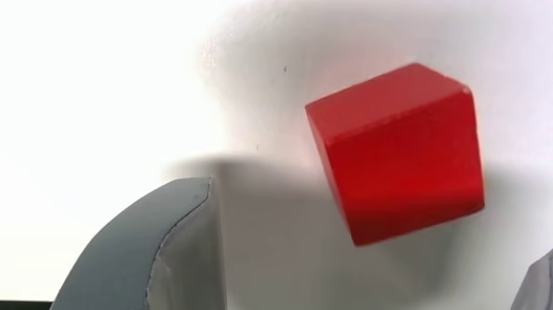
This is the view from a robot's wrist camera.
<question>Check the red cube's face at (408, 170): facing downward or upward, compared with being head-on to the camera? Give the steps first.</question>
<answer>Normal (right, down, forward): (0.06, 0.33, -0.94)
Result: Down.</answer>
